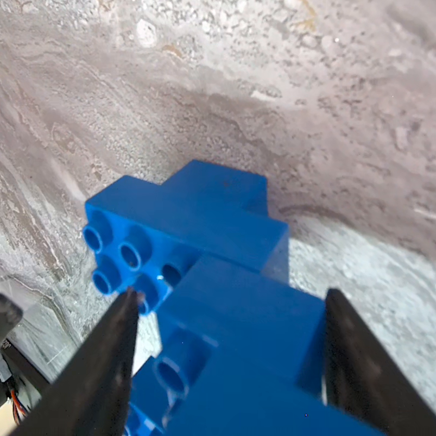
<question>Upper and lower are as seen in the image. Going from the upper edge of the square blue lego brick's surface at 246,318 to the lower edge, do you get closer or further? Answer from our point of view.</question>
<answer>Closer.</answer>
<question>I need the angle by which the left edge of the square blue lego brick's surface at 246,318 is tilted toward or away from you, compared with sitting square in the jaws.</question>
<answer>2 deg away from me.</answer>
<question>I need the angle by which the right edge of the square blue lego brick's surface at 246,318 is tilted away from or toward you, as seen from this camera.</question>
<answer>0 deg.</answer>
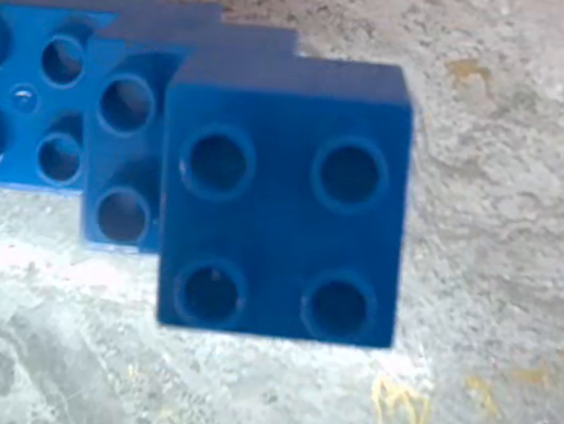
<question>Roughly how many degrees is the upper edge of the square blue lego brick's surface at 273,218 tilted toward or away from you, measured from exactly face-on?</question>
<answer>19 deg toward me.</answer>
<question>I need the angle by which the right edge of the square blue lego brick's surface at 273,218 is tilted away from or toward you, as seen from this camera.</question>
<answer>2 deg toward me.</answer>
